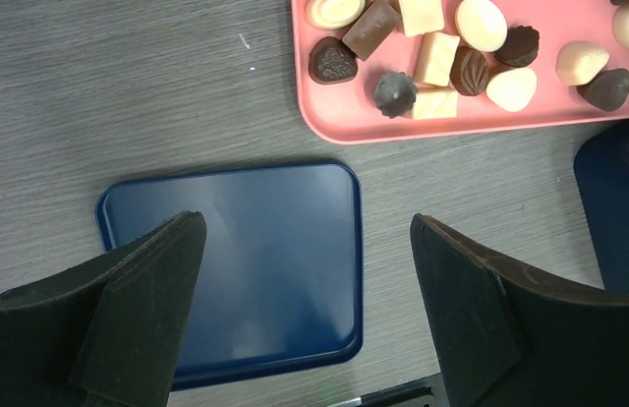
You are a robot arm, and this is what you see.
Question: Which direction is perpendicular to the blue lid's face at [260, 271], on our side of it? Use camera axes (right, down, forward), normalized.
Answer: x=0.15, y=0.40, z=-0.91

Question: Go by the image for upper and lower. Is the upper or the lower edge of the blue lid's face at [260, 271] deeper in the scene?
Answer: The lower edge.

